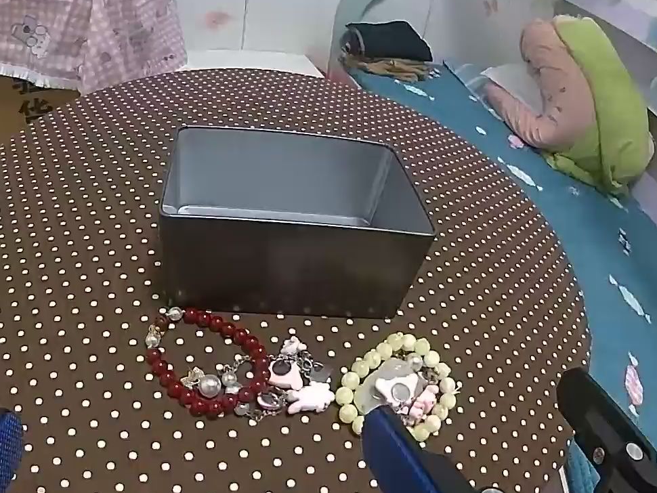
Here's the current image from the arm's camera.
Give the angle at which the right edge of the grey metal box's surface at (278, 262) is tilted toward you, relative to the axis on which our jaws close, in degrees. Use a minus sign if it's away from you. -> 4
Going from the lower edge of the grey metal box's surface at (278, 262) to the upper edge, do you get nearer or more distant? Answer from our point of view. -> nearer
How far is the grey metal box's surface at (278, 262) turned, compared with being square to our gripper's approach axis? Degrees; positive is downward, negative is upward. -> 34
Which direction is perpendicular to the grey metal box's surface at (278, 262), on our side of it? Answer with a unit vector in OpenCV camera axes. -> (0.14, 0.67, -0.73)
